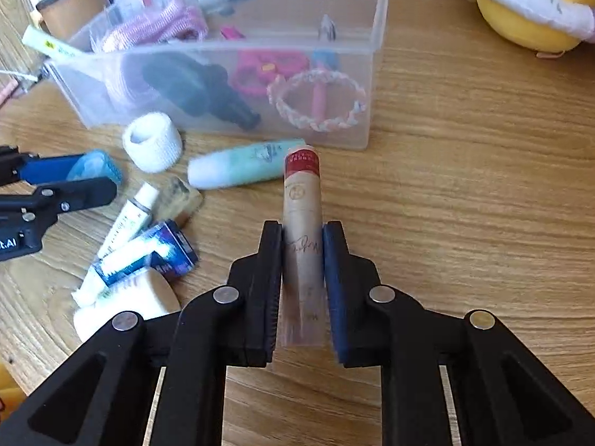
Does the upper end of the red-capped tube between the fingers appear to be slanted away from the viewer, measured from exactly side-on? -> Yes.
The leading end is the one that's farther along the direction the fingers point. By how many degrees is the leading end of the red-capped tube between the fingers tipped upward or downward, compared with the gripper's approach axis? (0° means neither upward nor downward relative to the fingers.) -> Up by 39°.
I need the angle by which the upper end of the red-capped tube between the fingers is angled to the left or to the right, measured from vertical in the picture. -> Left by 1°.
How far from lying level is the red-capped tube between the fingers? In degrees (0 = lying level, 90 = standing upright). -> 6°.
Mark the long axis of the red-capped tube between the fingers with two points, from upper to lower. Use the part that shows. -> (x=302, y=145) and (x=304, y=345)
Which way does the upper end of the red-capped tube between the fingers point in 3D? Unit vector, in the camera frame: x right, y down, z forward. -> (0.00, -0.92, 0.40)
